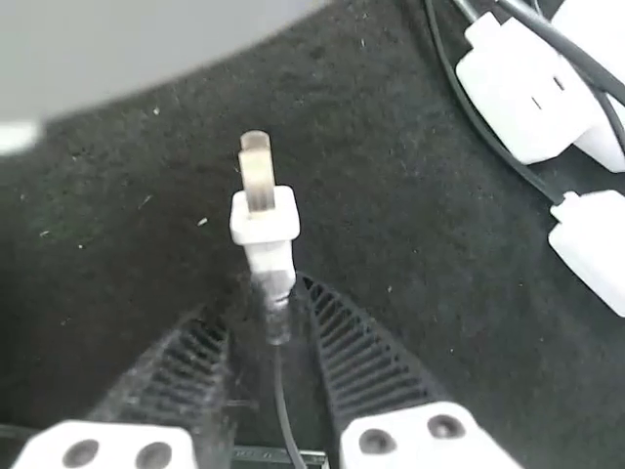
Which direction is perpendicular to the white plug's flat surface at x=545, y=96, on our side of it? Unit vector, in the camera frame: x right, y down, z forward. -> x=0.03, y=0.06, z=-1.00
